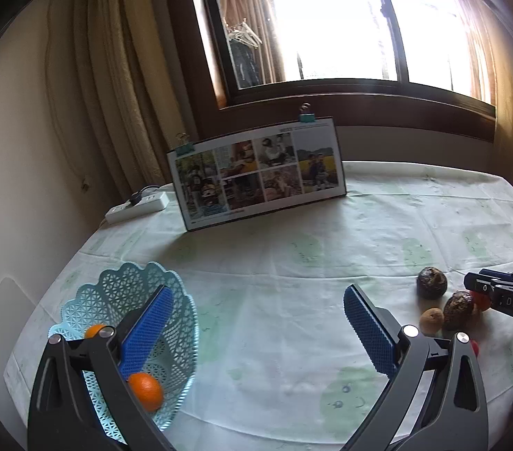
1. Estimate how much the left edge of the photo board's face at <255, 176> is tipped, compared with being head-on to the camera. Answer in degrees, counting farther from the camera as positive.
-3
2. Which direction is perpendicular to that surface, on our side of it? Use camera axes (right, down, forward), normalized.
[0.06, 0.28, -0.96]
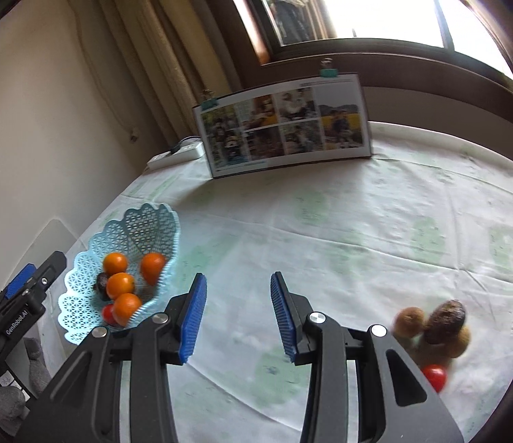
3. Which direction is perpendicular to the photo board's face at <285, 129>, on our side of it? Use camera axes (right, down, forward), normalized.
[-0.23, 0.45, -0.86]
